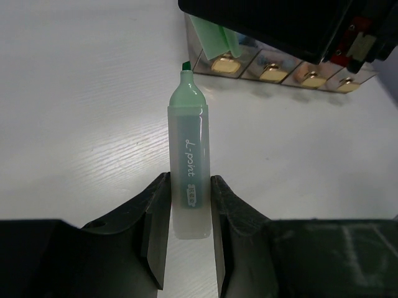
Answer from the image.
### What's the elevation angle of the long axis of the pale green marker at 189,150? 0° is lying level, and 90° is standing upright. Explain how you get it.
Ends: lower 192,238; upper 185,62
Axis, upper to lower (right, down, forward): x=0.04, y=1.00, z=0.03
Up: x=0.33, y=-0.36, z=-0.87
Result: 22°

